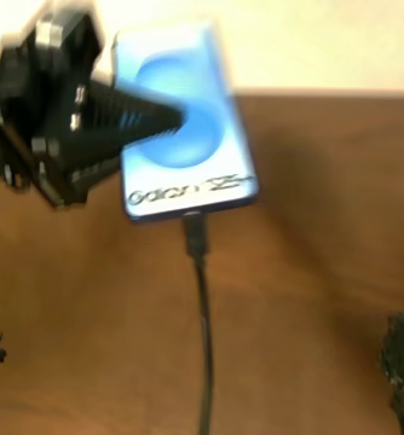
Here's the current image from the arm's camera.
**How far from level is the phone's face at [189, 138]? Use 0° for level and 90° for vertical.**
12°

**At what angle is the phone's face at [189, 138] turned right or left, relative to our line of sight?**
left by 7°

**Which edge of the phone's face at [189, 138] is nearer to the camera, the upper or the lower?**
lower

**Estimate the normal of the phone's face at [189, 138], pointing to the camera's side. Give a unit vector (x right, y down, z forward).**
x=-0.07, y=-0.50, z=-0.87

